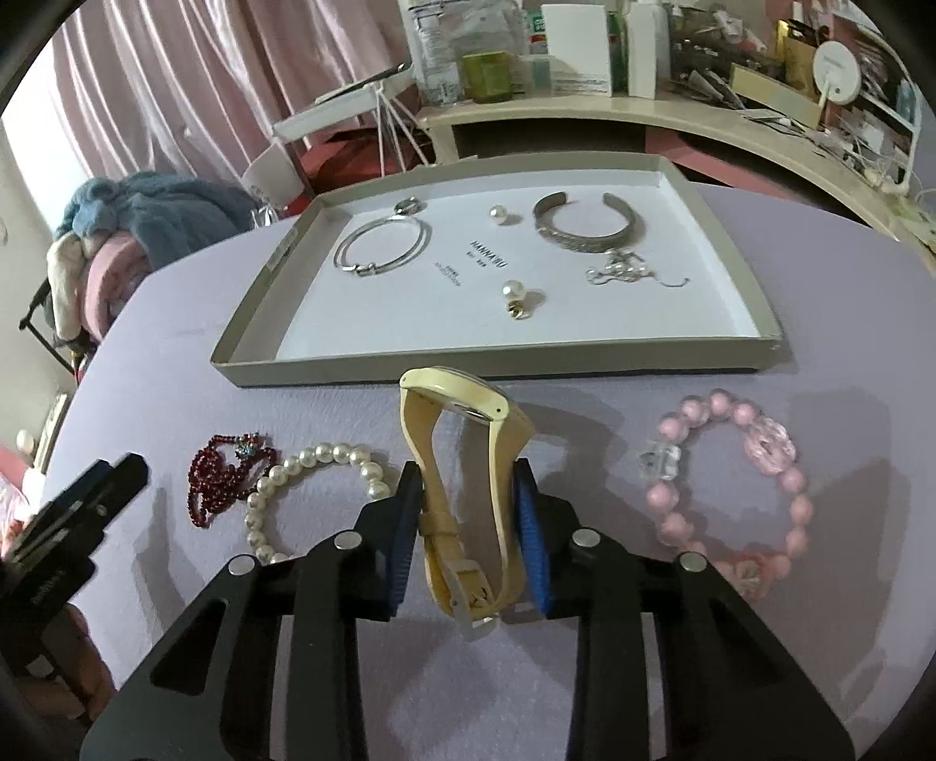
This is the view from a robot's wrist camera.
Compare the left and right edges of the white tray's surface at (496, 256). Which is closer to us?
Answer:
the right edge
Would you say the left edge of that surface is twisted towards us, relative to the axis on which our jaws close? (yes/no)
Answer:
no
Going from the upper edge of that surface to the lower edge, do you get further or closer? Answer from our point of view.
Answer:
closer
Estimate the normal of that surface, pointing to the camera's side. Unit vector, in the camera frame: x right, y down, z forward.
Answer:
(-0.20, -0.54, -0.82)
